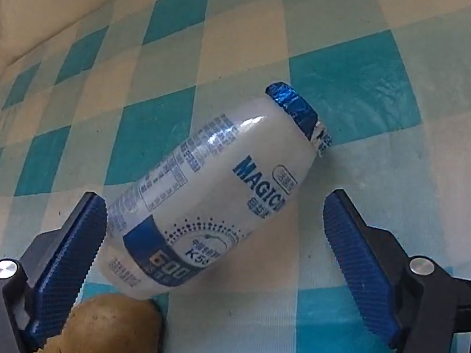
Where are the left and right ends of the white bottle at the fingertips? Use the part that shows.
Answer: (108,279) and (309,104)
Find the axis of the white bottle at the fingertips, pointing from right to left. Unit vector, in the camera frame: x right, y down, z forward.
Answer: (-0.74, 0.67, 0.04)
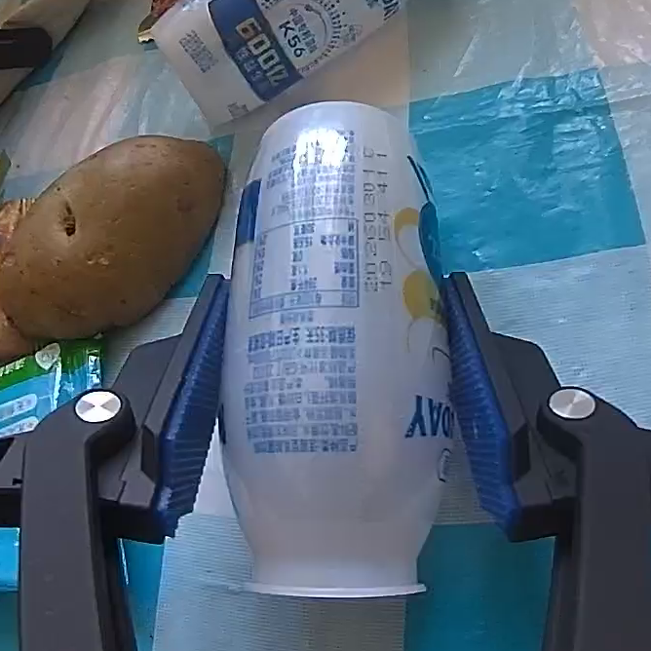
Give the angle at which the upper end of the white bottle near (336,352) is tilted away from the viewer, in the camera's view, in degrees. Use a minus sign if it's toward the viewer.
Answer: 15
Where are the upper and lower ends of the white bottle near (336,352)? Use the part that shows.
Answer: (326,101) and (349,599)
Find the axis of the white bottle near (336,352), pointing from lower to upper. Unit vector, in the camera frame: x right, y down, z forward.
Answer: (-0.03, -0.97, 0.26)
